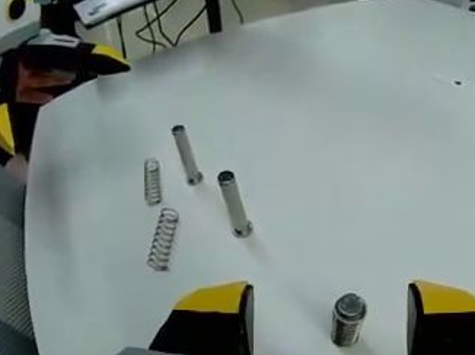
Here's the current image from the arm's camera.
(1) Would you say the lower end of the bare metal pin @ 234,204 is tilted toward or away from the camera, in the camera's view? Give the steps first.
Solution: Ends: lower 245,236; upper 224,170
Axis, upper to lower (right, down, forward): [0.19, 0.72, 0.66]
Result: away
